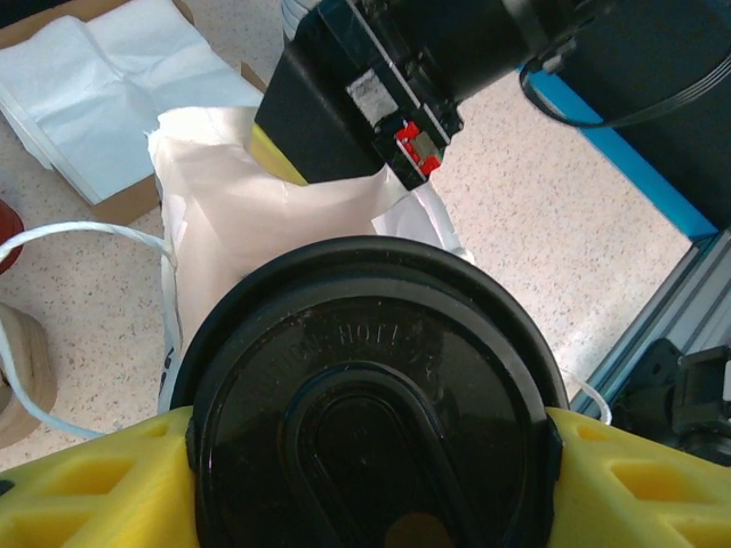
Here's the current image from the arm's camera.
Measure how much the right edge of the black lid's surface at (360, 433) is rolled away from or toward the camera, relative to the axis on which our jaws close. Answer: 4° away from the camera
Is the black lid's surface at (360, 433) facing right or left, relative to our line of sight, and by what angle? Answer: 3° right
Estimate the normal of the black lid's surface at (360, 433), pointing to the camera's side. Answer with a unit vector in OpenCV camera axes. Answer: [0.06, -0.05, -1.00]
